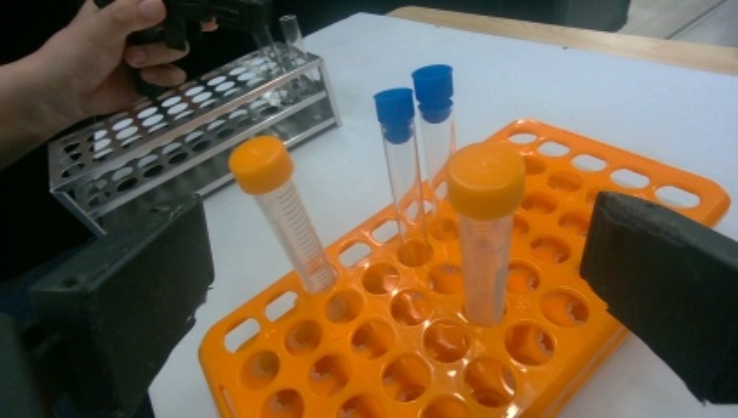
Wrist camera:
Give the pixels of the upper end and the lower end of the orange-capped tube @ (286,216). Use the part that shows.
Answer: (248,139) and (324,290)
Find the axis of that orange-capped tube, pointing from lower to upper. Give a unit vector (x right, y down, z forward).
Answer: [-0.18, -0.67, -0.72]
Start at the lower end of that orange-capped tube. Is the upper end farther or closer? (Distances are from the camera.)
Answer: Closer
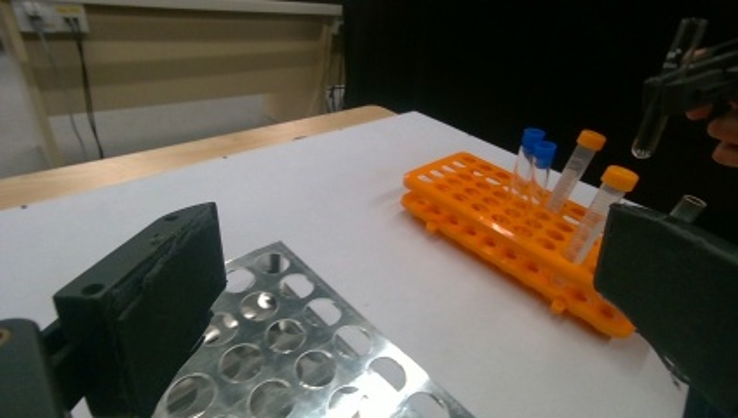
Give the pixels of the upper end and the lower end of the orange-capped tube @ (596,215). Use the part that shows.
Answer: (623,168) and (570,260)
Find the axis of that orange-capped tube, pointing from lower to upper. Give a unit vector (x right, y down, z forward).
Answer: [0.15, -0.83, -0.54]
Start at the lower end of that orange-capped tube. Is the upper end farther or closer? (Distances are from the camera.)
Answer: Closer
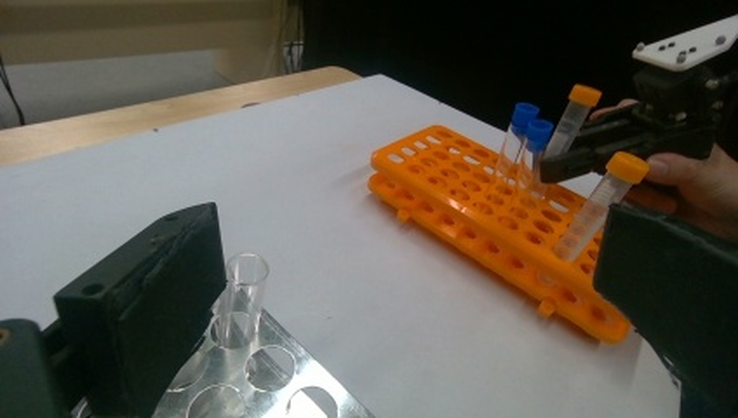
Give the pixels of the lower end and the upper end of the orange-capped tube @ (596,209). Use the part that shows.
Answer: (560,258) and (635,156)
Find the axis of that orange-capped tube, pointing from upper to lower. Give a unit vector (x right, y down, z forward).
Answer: [-0.20, 0.77, 0.61]
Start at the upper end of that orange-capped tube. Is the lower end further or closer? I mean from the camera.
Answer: Further
